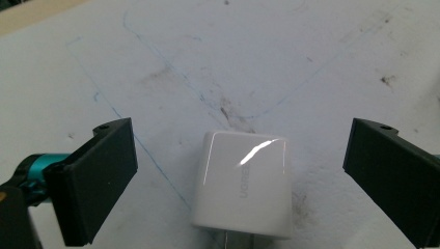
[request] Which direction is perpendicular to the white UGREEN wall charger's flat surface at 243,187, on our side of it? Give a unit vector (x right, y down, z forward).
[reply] (0.00, -0.47, -0.88)
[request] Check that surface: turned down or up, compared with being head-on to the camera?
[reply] up
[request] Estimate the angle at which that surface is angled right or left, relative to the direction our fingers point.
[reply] 0°
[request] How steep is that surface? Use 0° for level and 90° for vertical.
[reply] 1°
